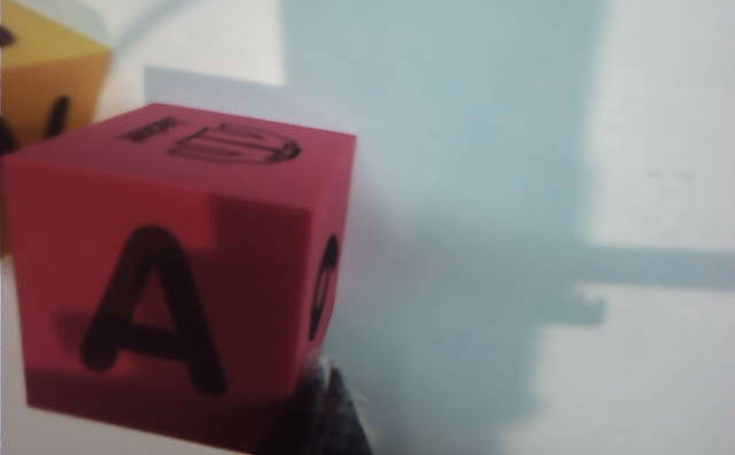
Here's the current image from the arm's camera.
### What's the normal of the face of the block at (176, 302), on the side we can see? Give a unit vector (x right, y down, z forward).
[-0.07, 0.37, -0.93]

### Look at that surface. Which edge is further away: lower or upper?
Lower.

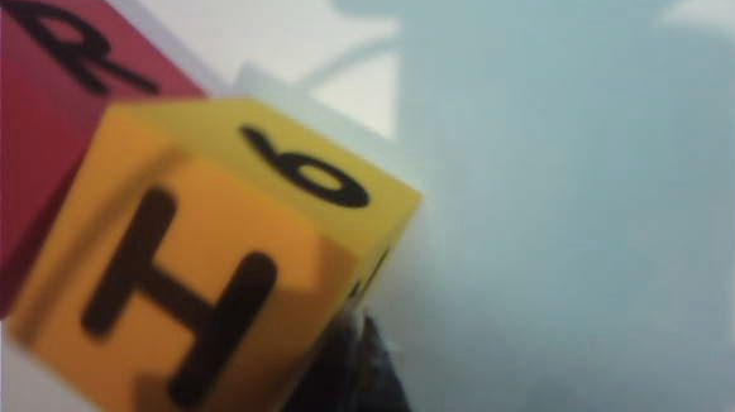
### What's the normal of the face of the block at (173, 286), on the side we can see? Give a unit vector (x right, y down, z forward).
[-0.18, 0.12, -0.98]

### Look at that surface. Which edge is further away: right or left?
Left.

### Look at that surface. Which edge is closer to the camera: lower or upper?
Upper.

